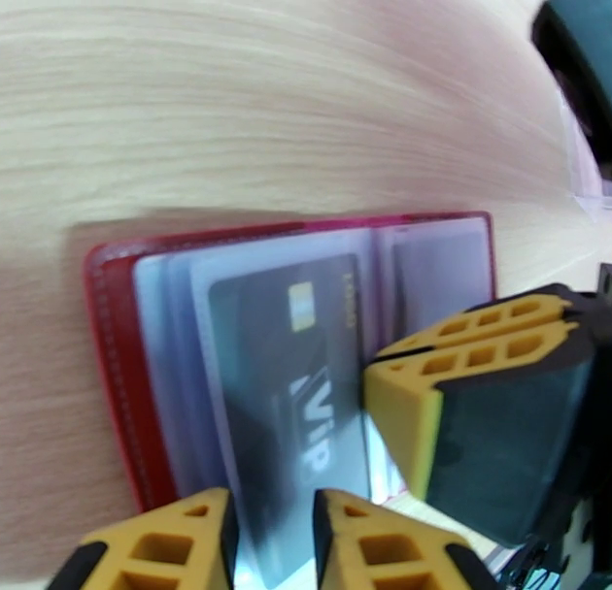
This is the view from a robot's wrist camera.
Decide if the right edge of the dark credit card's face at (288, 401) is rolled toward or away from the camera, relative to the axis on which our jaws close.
Away

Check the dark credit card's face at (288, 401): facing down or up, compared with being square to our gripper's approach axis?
Up

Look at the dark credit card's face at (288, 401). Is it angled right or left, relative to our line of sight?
Right

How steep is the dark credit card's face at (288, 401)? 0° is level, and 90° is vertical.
7°

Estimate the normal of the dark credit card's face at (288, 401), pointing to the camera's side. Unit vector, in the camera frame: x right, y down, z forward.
[0.67, 0.03, -0.74]

